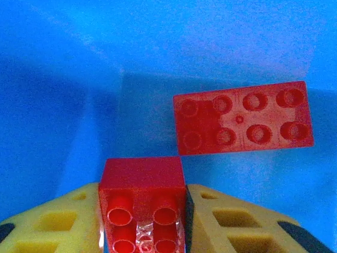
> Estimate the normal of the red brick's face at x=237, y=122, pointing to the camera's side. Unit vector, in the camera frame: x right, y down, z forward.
(-0.04, 0.03, -1.00)
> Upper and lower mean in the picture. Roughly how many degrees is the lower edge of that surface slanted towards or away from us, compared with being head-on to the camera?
0 degrees
